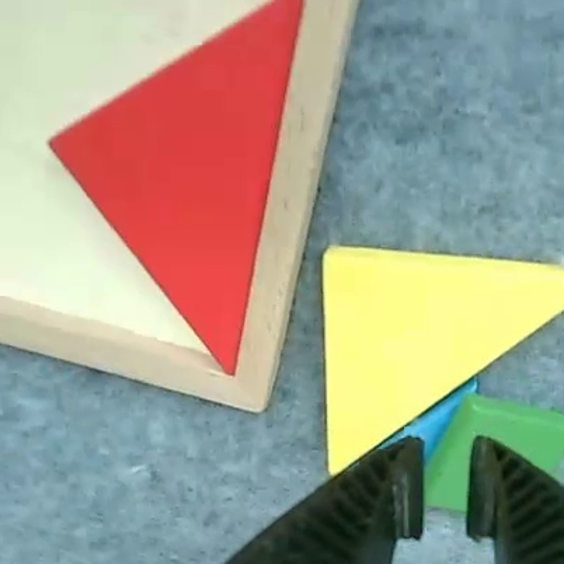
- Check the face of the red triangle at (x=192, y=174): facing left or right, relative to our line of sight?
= Left.
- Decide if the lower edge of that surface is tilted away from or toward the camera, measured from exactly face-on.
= Away from the camera.
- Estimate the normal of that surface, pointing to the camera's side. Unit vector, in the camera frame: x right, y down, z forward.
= [-0.26, 0.38, -0.89]
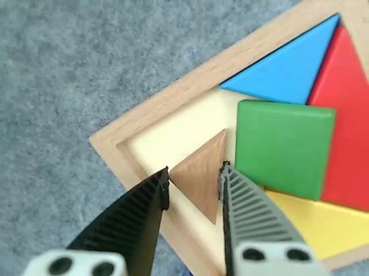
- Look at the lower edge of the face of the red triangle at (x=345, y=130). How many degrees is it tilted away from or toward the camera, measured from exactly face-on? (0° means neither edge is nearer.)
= Away from the camera by 21°.
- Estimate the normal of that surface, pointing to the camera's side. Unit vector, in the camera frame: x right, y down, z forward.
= [-0.07, 0.34, -0.94]
